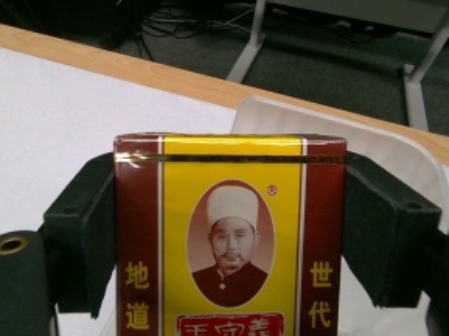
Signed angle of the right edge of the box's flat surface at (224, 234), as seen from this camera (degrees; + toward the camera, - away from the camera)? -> -7
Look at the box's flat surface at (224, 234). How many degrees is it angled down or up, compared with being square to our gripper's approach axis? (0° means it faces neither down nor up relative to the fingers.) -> 14 deg up.
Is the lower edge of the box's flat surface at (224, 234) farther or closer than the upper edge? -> Farther.
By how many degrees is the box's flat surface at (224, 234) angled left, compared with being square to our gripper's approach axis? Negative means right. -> -2
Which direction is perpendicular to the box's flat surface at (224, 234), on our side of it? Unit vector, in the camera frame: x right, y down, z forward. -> (0.11, 0.13, -0.98)
